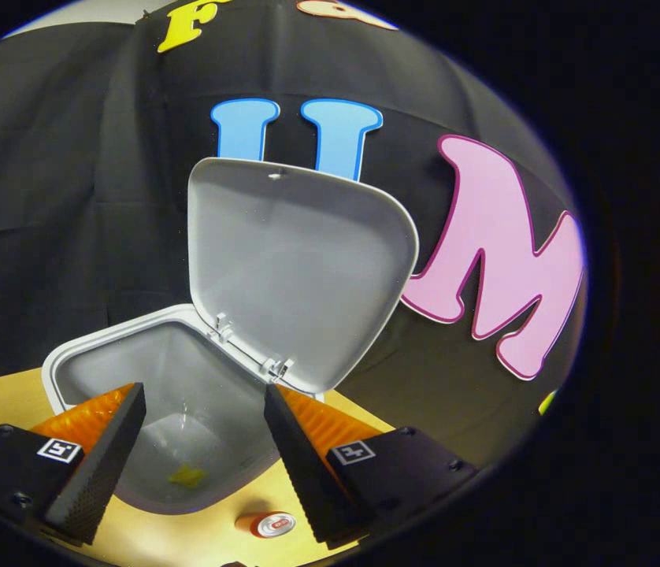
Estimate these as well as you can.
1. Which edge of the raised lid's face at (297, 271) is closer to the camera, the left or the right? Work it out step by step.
Normal (right, down, forward): (-0.38, 0.31, -0.87)
Result: Right.
